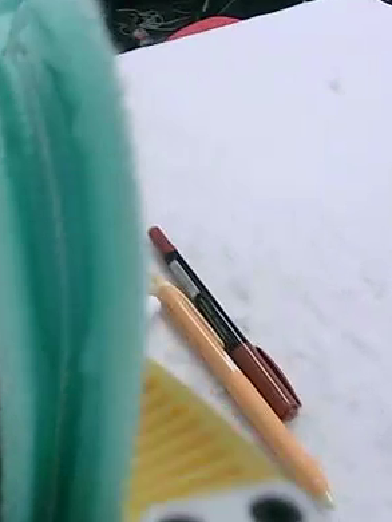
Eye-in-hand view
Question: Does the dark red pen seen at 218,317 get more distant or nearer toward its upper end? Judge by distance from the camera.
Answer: more distant

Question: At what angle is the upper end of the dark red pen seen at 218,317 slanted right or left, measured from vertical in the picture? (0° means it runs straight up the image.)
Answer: 38 degrees left

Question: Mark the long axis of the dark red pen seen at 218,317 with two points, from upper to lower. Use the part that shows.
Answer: 149,229 and 294,416

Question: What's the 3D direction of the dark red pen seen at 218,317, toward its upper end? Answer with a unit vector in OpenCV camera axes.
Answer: (-0.50, -0.63, 0.60)

